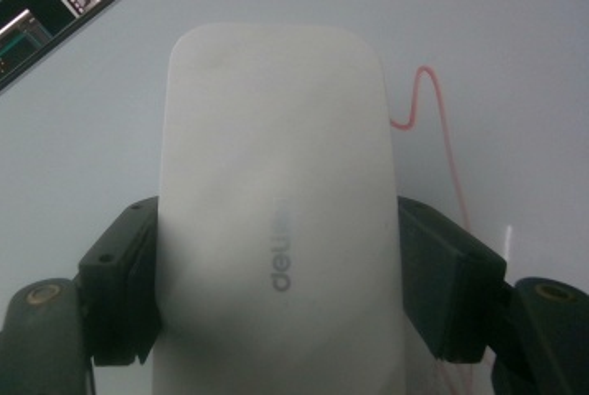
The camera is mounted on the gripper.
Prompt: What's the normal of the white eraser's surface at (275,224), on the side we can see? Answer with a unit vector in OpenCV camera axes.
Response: [0.17, -0.17, -0.97]

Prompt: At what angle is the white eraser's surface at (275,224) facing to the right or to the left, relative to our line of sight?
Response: 7° to the right.

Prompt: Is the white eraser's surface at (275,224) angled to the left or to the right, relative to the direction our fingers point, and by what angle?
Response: 2° to the right.

